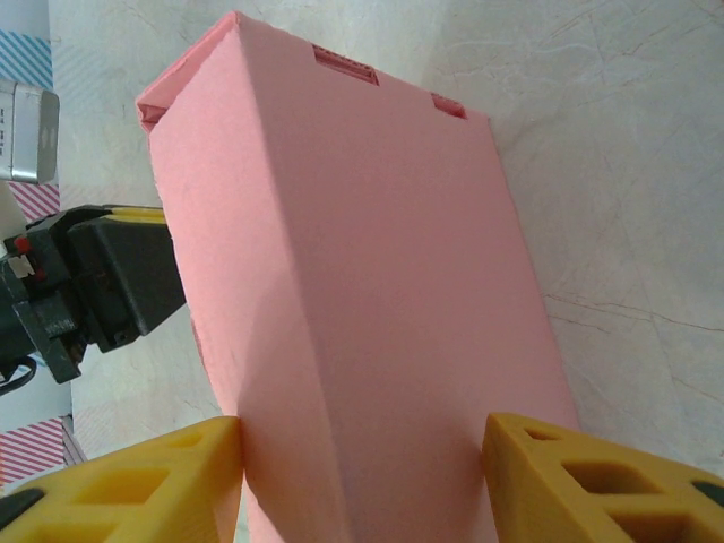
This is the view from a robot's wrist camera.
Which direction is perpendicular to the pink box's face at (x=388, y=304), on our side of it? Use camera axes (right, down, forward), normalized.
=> (0.70, -0.25, -0.67)
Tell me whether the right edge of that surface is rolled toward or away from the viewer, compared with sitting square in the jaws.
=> away
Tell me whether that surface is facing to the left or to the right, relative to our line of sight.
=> right
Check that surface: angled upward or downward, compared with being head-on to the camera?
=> up
